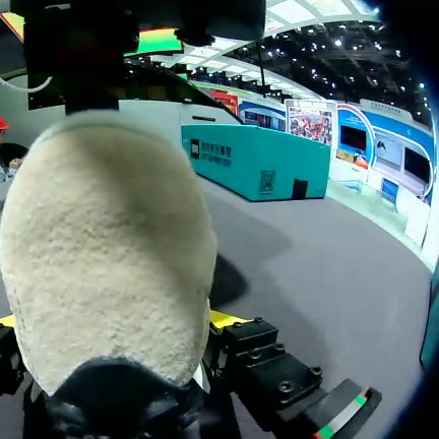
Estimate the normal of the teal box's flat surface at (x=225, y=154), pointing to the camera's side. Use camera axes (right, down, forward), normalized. [-0.85, 0.08, -0.52]
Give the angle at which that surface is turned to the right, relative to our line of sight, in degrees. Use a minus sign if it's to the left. -56
